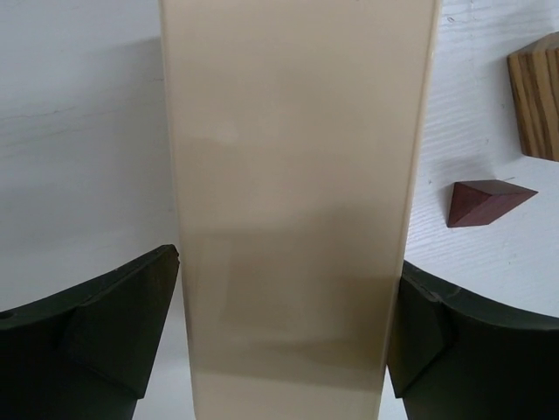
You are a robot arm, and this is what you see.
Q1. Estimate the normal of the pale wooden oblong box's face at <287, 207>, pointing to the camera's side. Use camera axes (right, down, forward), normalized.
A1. (-0.07, 0.32, -0.95)

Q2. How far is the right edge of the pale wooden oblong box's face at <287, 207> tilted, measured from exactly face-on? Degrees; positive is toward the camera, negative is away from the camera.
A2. 3

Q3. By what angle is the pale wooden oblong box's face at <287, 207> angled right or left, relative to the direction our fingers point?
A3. Left by 4°

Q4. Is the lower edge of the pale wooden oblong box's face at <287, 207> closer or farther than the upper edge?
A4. Farther

